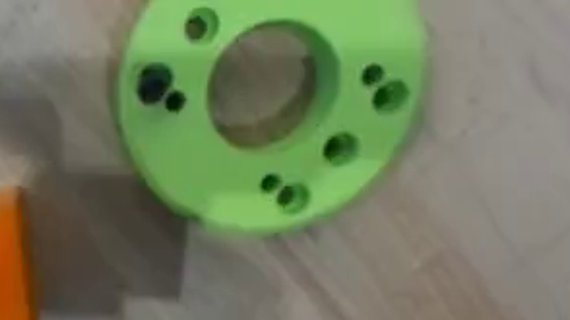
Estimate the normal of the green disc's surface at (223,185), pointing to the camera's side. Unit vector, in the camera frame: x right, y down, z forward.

x=0.30, y=0.10, z=-0.95

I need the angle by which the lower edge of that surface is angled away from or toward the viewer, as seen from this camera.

Away by 8°

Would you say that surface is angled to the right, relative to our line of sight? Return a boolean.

True

